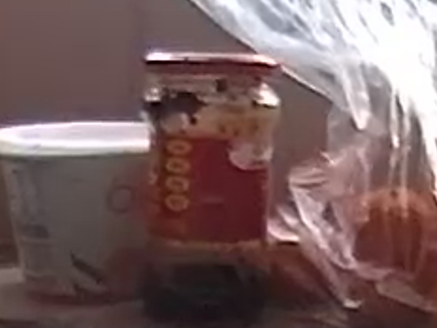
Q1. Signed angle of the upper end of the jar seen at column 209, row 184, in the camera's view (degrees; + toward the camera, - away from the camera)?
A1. 8

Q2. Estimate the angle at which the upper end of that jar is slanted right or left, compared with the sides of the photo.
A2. 1 degree right

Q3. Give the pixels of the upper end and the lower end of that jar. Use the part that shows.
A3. column 211, row 51 and column 207, row 319

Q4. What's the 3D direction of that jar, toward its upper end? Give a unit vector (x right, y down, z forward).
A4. (0.02, -0.99, -0.12)

